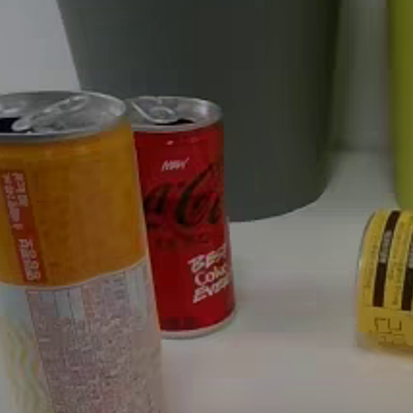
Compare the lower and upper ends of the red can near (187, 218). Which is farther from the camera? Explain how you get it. Ends: lower (202, 332); upper (172, 96)
Axis, upper to lower (right, down, forward): x=0.08, y=0.93, z=0.35
Result: Lower
